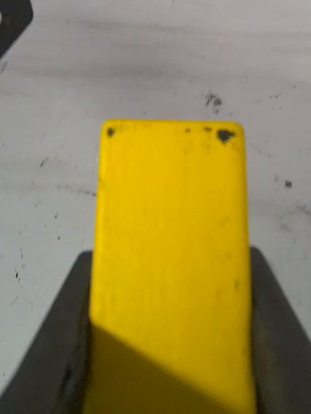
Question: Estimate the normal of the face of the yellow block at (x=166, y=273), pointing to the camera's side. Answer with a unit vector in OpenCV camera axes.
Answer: (-0.01, -0.05, -1.00)

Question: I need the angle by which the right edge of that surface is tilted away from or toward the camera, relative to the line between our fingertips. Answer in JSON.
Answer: {"direction": "none", "degrees": 0}

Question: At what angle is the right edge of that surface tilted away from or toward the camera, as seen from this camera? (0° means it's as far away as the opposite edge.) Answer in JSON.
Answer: {"direction": "away", "degrees": 1}

